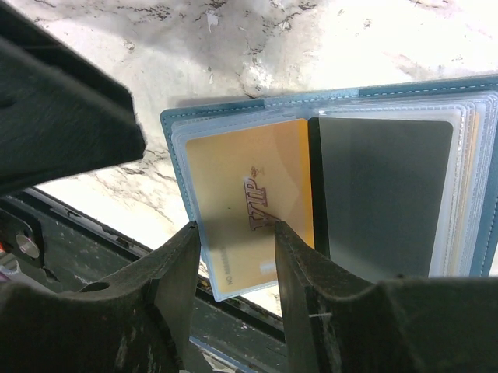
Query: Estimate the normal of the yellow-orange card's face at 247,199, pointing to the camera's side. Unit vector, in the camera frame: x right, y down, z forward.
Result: (0.20, 0.39, -0.90)
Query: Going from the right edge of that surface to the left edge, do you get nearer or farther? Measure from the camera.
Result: nearer
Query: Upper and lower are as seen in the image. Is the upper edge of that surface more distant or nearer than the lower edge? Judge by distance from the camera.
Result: nearer
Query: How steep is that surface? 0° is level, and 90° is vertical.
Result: 34 deg
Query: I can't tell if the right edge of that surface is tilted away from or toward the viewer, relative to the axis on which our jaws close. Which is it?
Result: away
